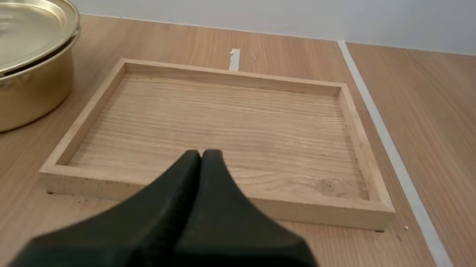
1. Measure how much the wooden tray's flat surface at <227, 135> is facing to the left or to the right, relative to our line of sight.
to the right by 6°
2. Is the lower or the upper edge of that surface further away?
the upper edge
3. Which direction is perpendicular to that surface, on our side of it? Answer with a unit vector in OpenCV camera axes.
[0.09, -0.69, -0.72]
